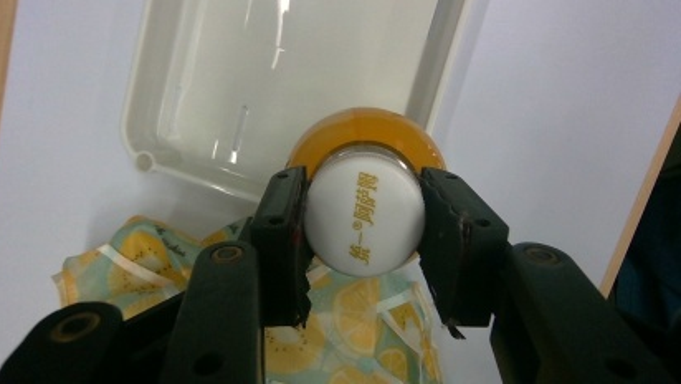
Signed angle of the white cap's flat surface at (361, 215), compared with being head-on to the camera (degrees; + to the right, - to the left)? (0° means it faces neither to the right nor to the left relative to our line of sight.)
-1
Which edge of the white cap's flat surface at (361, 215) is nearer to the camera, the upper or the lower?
upper
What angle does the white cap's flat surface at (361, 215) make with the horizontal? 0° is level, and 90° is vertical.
3°
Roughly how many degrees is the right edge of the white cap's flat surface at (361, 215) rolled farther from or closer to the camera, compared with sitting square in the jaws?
closer by 6°
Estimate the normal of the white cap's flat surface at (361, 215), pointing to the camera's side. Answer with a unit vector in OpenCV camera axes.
[-0.07, 0.20, -0.98]
